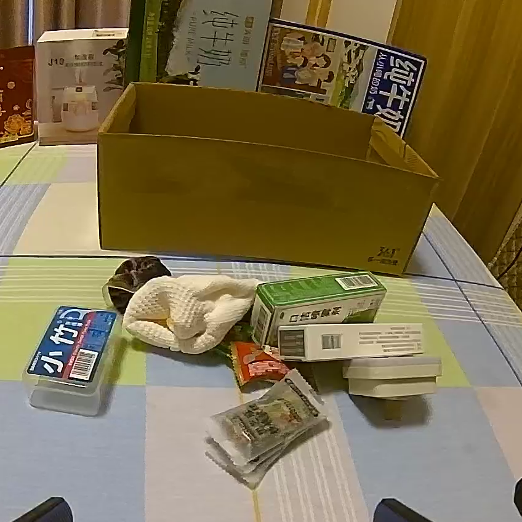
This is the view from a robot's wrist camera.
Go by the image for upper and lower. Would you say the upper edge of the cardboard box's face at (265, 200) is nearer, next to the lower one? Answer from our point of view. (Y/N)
Y

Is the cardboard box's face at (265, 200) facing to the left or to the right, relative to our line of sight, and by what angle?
To the right by 7°

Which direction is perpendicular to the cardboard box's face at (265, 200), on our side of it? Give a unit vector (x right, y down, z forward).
x=0.10, y=0.59, z=-0.80

